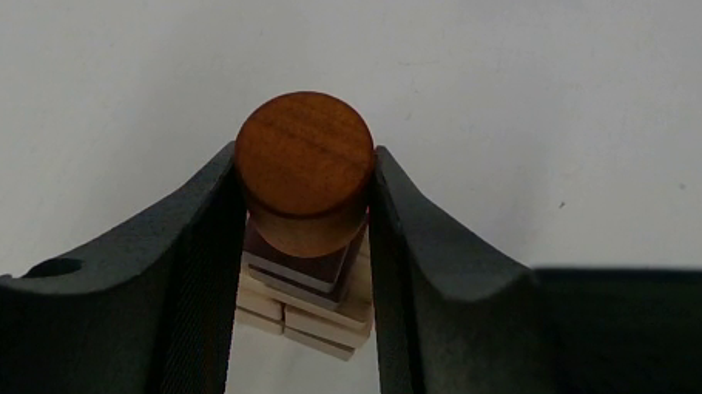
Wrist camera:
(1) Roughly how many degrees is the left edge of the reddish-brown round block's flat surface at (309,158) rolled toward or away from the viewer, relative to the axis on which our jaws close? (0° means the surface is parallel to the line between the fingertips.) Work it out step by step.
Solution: Normal (right, down, forward): (0.09, -0.44, -0.89)
Line between the fingertips: (1.00, 0.01, 0.03)
Result: 4 degrees toward the viewer
